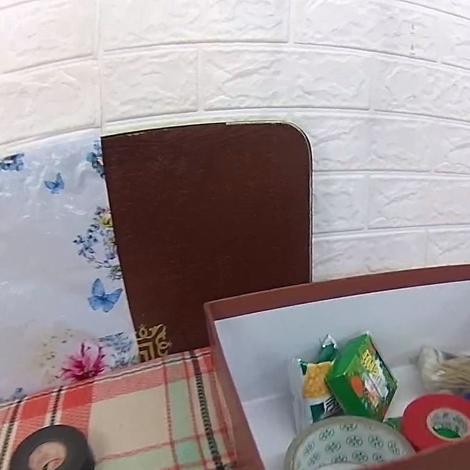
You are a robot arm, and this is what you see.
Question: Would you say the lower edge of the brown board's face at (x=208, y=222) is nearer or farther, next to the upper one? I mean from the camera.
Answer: farther

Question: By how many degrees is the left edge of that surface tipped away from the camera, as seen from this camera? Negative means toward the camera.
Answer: -11

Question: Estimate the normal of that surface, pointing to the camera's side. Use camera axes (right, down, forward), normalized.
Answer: x=0.24, y=0.21, z=-0.95

